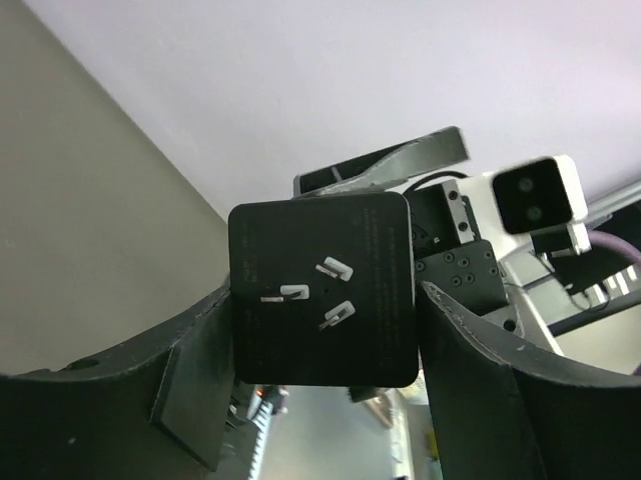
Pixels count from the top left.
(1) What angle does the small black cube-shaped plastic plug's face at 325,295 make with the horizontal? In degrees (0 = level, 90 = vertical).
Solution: 78 degrees
